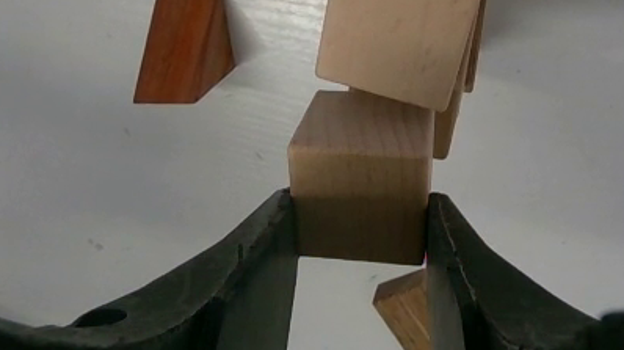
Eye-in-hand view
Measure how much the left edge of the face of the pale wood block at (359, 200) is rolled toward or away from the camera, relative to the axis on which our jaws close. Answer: away from the camera by 6 deg
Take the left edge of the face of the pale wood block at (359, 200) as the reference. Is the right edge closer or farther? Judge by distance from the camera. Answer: closer
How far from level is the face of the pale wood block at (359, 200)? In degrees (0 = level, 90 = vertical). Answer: 5 deg
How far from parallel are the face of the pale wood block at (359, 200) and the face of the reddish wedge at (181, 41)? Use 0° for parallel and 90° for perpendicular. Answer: 48 deg
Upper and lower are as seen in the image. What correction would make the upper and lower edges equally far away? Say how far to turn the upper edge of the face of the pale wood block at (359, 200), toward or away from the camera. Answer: turn it away from the camera by 35 deg
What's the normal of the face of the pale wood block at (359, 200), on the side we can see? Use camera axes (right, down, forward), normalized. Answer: (-0.22, 0.54, -0.82)
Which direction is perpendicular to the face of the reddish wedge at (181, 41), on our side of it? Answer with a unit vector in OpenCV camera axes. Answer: (-0.24, -0.27, -0.93)
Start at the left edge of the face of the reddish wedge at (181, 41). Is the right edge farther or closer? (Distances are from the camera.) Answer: closer
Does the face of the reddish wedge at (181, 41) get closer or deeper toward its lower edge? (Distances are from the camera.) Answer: closer
